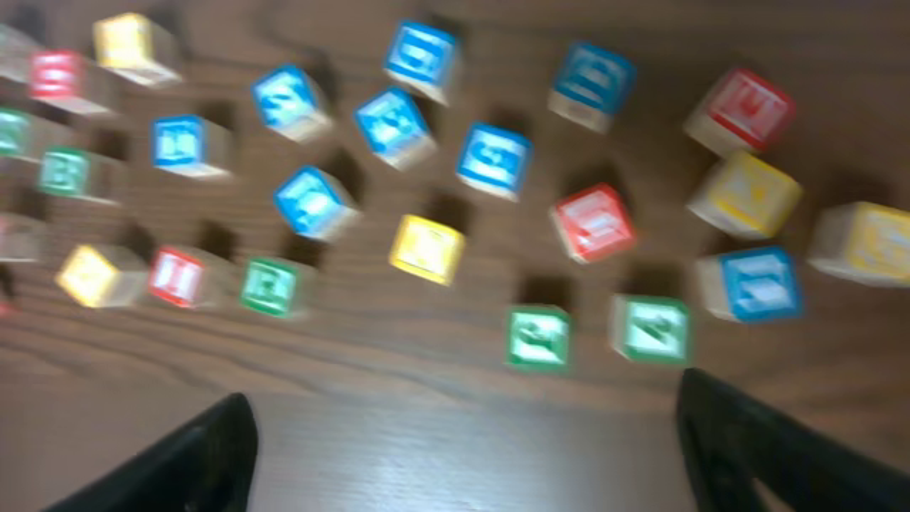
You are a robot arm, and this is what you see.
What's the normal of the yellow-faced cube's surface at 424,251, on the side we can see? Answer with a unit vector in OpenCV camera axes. [-0.15, -0.04, -0.99]
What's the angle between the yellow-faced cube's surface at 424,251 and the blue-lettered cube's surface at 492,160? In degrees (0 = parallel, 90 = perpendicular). 1°
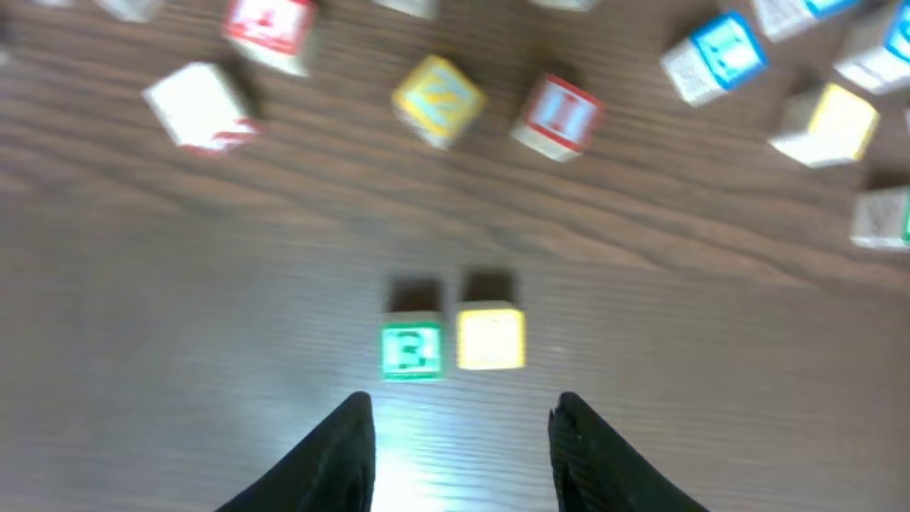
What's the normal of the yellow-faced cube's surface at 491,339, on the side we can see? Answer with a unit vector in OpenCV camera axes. [0.10, 0.04, -0.99]
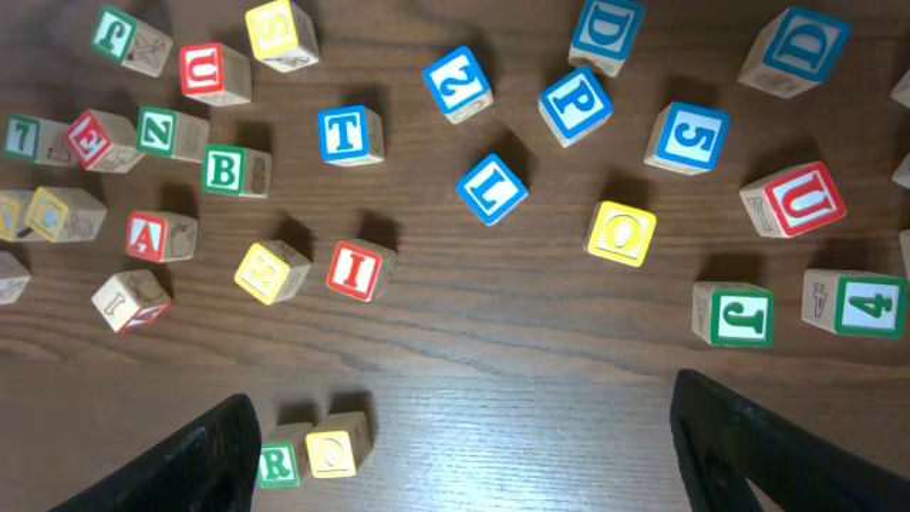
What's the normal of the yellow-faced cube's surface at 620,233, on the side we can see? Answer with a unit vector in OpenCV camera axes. [-0.17, 0.08, -0.98]
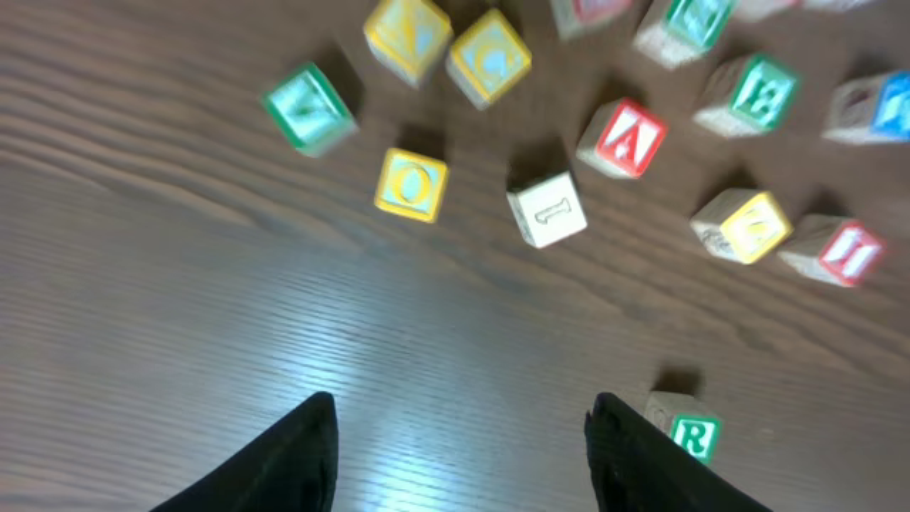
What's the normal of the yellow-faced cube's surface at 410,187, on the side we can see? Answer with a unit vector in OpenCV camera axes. [0.08, 0.19, -0.98]
